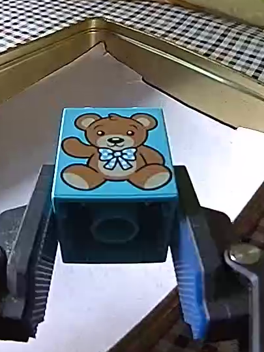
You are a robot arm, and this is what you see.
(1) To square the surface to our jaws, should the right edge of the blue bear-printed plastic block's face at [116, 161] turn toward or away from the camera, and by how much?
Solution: 0 degrees
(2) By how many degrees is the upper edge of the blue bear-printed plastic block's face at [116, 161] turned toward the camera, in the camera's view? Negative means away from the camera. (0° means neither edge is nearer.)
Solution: -46
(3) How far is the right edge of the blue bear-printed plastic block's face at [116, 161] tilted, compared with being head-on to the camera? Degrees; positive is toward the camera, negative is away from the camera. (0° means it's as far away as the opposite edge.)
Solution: -1
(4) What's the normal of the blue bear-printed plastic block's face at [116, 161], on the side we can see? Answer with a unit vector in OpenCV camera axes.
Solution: (0.03, -0.69, -0.72)
